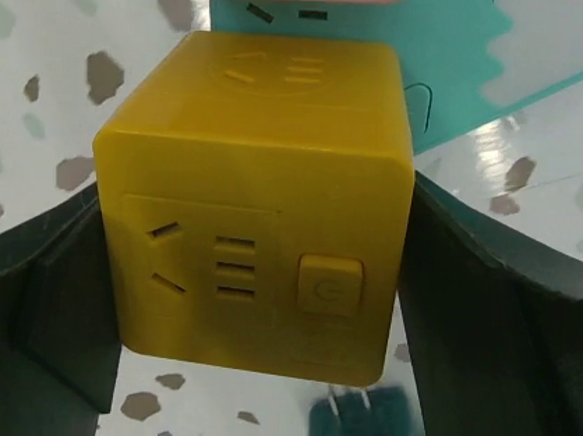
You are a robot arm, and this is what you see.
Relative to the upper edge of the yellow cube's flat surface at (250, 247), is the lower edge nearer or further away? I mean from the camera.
further away
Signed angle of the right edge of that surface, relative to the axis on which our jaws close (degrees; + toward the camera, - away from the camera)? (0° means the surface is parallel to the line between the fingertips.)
8
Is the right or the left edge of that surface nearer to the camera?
right
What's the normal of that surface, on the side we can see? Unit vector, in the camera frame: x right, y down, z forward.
(-0.11, 0.57, -0.82)
